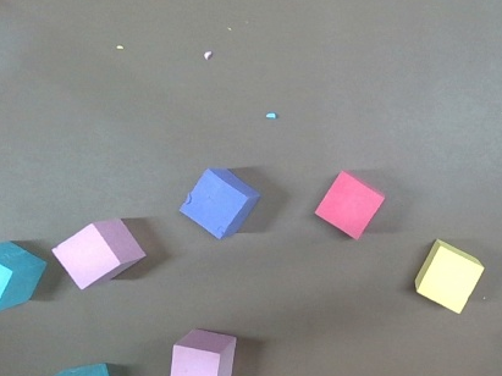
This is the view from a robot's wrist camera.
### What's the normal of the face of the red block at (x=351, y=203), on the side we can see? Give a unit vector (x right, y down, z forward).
x=-0.31, y=0.03, z=-0.95

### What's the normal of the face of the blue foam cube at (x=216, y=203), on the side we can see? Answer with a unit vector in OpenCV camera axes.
x=-0.30, y=0.04, z=-0.95

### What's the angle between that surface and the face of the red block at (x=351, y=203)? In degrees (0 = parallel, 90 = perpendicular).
1°

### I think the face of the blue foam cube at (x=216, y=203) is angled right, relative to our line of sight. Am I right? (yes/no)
no

